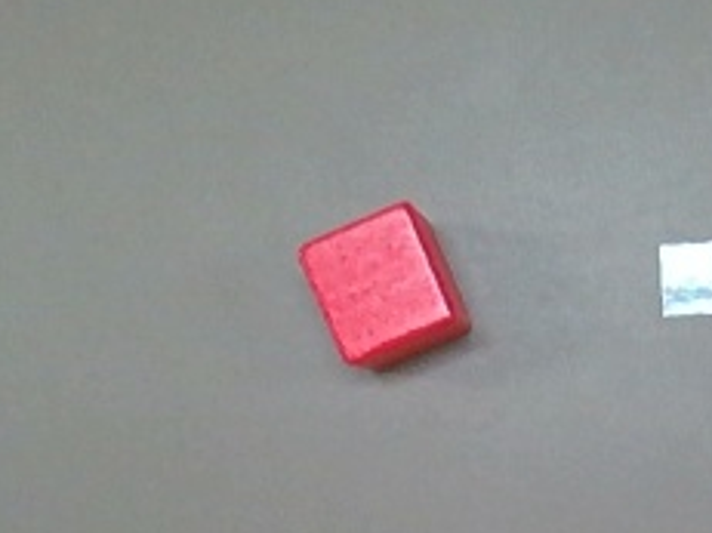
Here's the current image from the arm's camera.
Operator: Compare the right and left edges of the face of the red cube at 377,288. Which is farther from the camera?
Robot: the left edge
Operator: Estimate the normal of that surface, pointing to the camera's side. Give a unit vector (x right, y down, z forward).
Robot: [-0.23, -0.12, -0.97]
